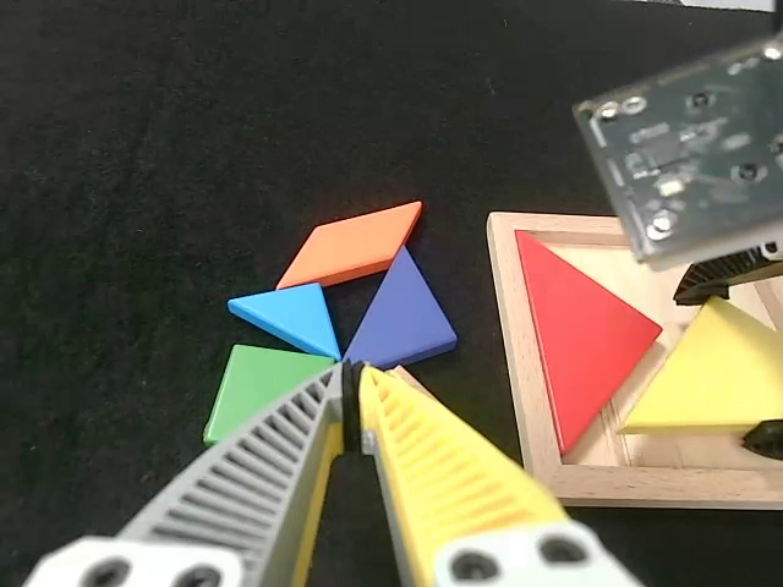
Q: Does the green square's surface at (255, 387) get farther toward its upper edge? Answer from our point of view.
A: Yes.
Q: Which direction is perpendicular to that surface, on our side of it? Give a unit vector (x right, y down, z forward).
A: (0.09, -0.57, -0.81)
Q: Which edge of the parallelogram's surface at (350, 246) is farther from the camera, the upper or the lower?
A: The upper edge.
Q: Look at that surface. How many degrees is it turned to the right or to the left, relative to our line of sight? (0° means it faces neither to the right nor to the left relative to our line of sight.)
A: 0 degrees.
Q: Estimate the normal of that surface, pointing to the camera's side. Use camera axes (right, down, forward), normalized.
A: (0.06, -0.62, -0.78)
